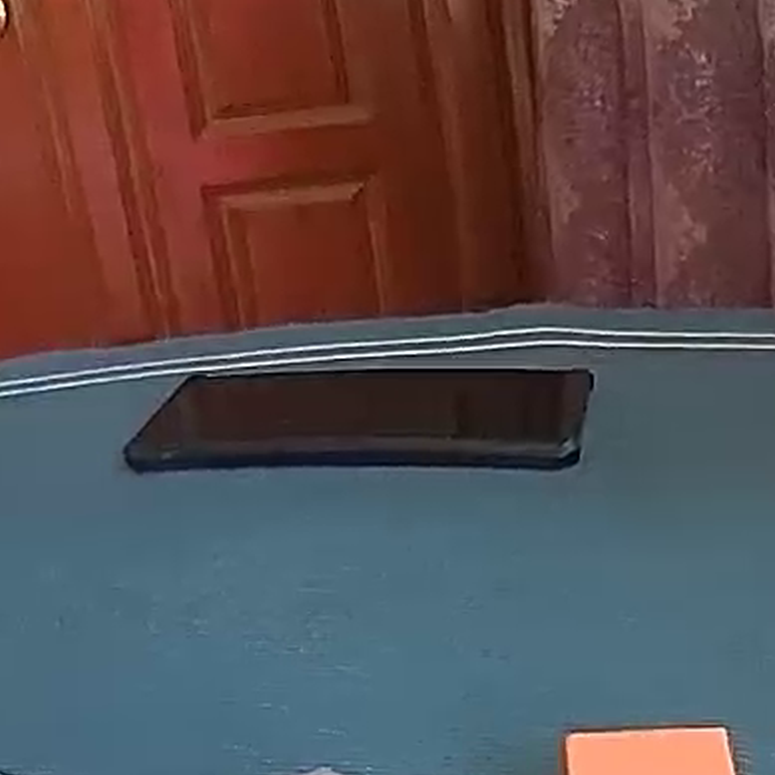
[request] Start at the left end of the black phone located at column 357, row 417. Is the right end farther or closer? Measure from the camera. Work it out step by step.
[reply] Ends: right column 591, row 418; left column 122, row 428
Axis, left to right (right, down, forward): [0.97, -0.03, -0.23]
Result: closer
